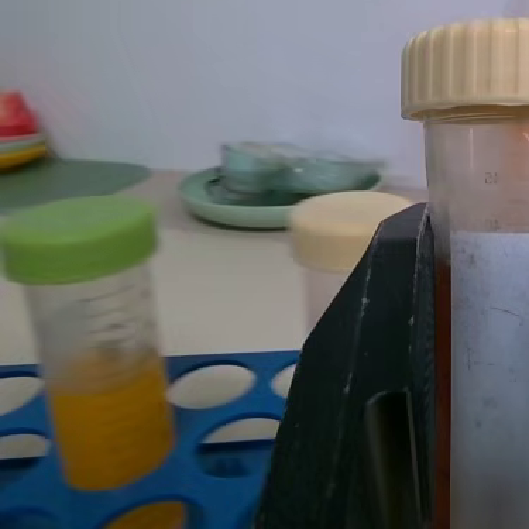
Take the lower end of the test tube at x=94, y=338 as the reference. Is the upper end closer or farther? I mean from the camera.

Closer.

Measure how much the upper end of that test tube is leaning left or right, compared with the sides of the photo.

8 degrees left.

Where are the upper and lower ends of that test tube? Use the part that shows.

x=76, y=198 and x=115, y=488

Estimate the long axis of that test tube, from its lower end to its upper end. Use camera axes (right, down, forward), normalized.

x=-0.05, y=-0.92, z=-0.40

